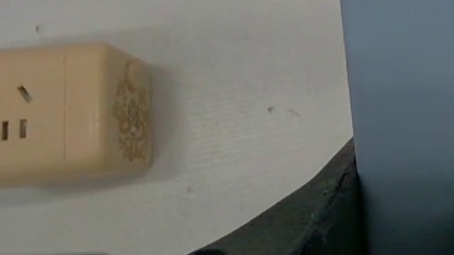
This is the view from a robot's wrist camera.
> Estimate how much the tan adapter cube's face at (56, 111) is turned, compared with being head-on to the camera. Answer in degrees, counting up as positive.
9
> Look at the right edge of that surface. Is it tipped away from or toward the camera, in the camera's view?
Toward the camera
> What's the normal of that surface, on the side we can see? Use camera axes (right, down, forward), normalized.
[-0.20, -0.10, -0.98]
